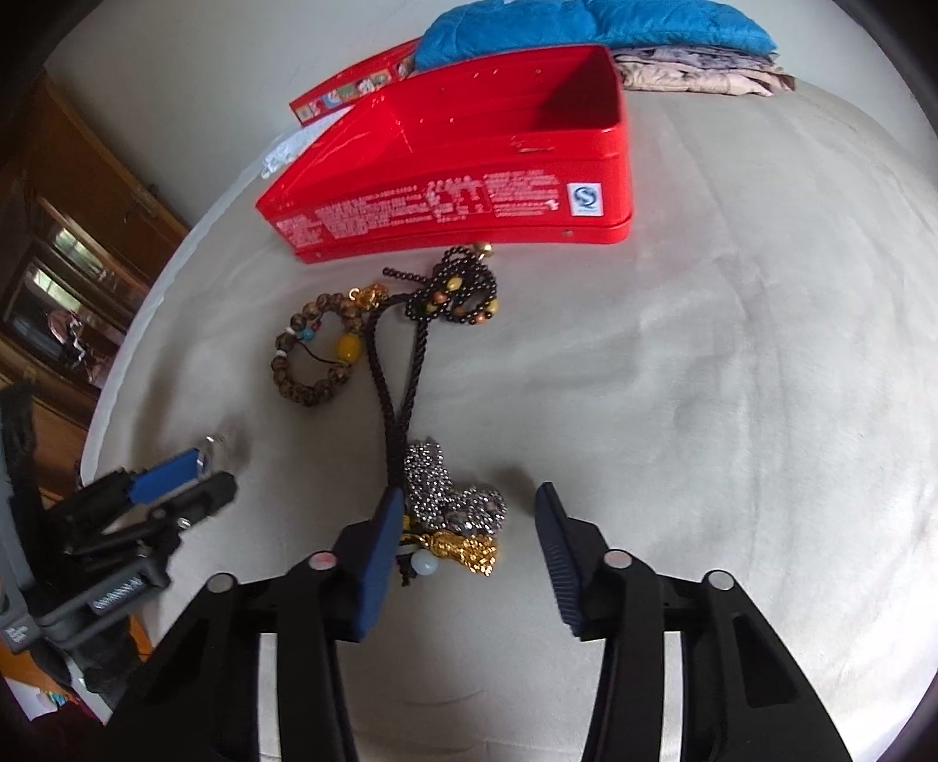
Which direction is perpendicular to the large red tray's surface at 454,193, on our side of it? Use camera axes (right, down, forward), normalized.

(-0.26, 0.88, -0.40)

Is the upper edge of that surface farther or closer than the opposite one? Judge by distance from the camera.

closer

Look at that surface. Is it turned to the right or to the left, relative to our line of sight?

to the left

